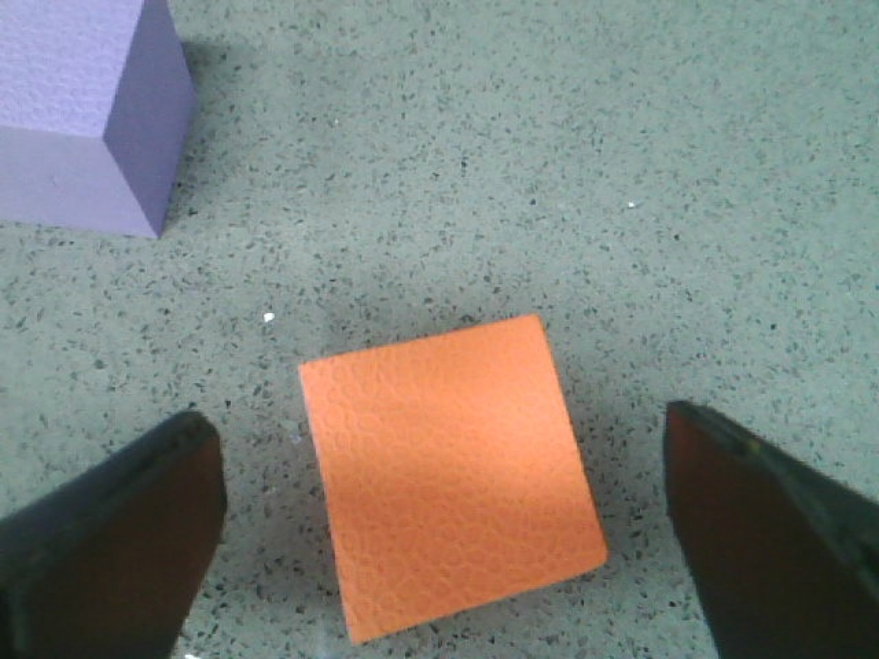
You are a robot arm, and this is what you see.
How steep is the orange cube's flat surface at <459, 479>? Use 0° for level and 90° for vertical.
0°.

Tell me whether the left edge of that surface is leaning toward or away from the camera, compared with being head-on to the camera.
Toward.

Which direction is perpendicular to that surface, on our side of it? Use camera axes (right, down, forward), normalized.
[0.12, -0.31, -0.94]

